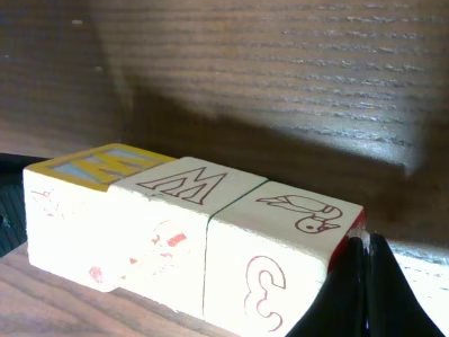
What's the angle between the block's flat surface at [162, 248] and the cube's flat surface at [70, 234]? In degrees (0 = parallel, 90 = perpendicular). 1°
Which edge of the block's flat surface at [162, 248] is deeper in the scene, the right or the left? left
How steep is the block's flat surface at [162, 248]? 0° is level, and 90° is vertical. 5°
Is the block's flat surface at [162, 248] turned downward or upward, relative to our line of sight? down
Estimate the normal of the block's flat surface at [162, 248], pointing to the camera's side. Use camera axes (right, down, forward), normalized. x=-0.56, y=0.23, z=-0.80
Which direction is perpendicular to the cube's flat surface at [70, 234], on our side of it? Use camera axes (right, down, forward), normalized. x=-0.57, y=0.24, z=-0.79
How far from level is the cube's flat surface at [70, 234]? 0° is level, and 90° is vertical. 4°
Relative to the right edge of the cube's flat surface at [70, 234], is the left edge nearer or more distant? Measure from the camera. more distant
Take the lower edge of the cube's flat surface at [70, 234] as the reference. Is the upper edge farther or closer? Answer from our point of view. closer
